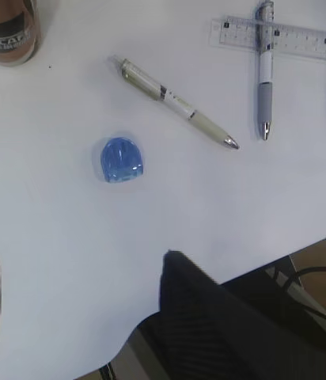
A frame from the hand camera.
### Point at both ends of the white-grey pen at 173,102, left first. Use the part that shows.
111,59 and 239,147

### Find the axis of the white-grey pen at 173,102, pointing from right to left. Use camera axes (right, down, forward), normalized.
(-0.80, -0.58, -0.15)

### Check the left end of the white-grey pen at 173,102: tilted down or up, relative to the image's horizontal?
up

